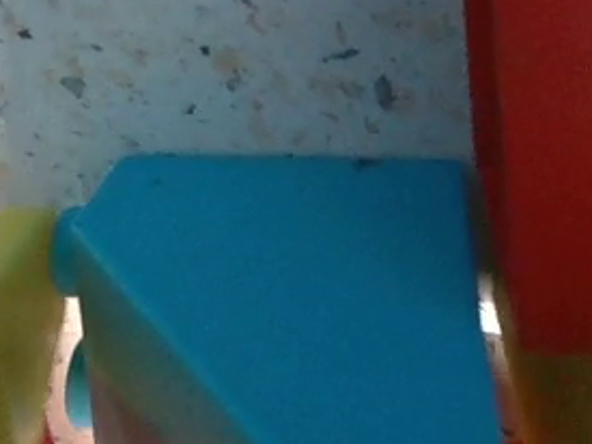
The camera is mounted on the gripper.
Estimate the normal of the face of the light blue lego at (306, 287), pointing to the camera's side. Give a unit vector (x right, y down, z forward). [-0.05, -0.81, -0.58]
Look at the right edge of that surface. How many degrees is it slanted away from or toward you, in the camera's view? 4° toward
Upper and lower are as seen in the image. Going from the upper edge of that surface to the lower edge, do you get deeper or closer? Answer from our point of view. Closer
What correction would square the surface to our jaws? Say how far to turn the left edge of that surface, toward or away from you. Turn it 3° toward me
